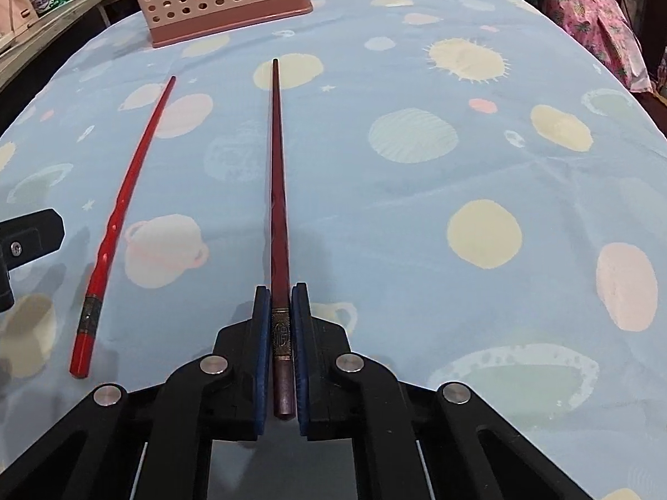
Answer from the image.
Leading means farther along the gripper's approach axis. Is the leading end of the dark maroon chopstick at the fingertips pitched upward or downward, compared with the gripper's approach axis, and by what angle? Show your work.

Ends: upper x=275, y=58; lower x=284, y=419
Axis, lower to upper (right, down, forward): (-0.12, -0.82, 0.56)
Fingers: (-0.14, -0.36, 0.92)
Result: Up by 34 degrees

